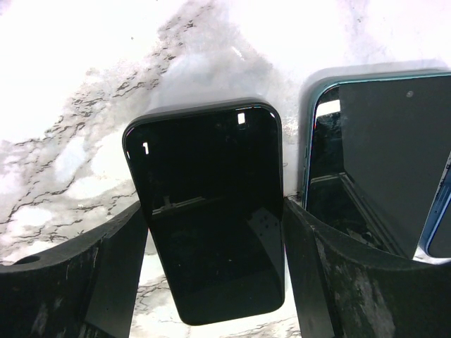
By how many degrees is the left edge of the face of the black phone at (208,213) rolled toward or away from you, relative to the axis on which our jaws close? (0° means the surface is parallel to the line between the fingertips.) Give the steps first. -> Normal (right, down, forward): x=0.06, y=0.44, z=-0.90
Line between the fingertips: x=1.00, y=-0.01, z=-0.01
Result: toward me by 3°
